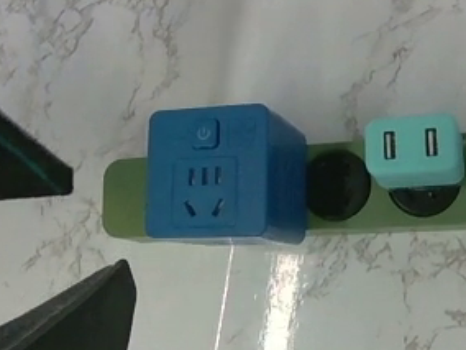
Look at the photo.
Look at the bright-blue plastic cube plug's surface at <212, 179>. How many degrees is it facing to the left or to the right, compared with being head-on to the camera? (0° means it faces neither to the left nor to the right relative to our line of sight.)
25° left.
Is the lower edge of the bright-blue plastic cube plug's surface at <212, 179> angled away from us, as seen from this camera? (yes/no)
No.
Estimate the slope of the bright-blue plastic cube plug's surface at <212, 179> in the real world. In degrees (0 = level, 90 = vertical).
1°.
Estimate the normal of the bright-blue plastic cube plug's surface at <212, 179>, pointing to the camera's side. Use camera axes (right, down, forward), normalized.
(-0.39, -0.17, -0.90)
